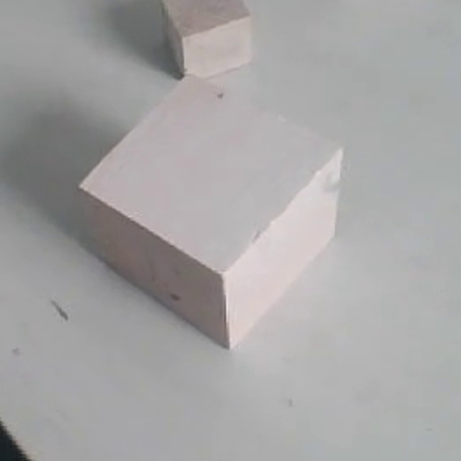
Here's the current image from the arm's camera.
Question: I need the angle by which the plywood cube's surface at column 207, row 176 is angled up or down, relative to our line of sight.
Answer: Up by 33 degrees.

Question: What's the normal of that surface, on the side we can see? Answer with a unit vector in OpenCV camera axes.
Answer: (-0.05, -0.49, -0.87)

